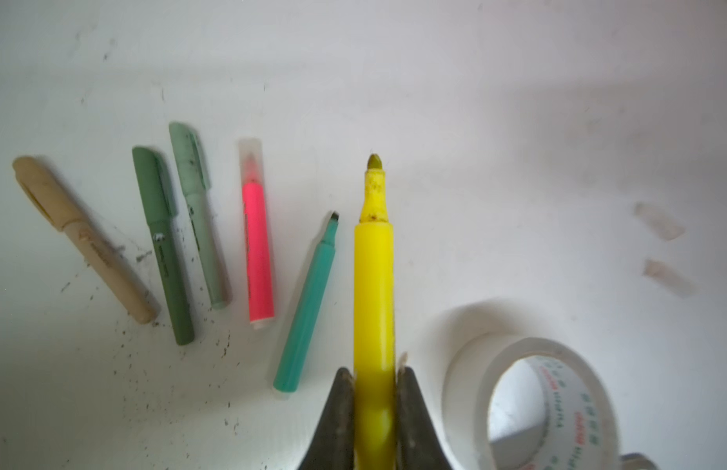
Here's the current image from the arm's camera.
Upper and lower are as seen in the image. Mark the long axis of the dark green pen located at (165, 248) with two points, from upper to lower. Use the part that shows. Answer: (142, 146) and (186, 344)
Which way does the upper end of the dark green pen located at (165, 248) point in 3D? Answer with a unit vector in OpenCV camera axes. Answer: x=-0.35, y=-0.92, z=0.18
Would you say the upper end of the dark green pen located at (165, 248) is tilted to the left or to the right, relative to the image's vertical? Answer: Left.
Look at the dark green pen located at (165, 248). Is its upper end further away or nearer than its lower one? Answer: Further away.
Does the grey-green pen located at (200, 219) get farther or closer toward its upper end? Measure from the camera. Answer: Farther.
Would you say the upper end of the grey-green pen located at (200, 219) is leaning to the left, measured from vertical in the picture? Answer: Yes.
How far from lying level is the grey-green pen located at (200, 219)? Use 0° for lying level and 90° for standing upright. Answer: 3 degrees.
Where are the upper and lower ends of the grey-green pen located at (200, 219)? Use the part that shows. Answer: (179, 122) and (220, 309)
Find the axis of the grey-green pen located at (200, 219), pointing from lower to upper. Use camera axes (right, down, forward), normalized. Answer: x=-0.32, y=-0.93, z=0.18
